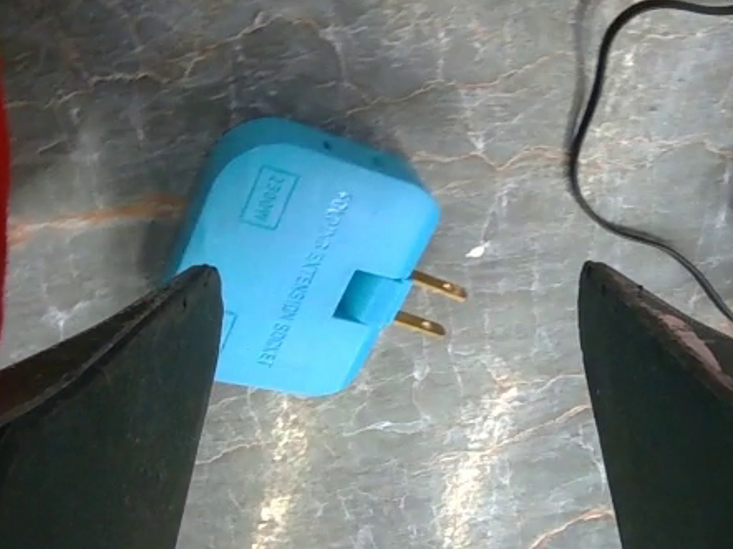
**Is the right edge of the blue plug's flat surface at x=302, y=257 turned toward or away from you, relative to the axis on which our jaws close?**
away

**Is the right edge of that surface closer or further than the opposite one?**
further

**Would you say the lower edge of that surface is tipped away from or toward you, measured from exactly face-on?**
away

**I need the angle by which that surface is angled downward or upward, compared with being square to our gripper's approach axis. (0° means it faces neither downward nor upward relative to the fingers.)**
up by 22 degrees

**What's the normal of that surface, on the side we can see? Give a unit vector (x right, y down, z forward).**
[0.25, 0.54, -0.80]

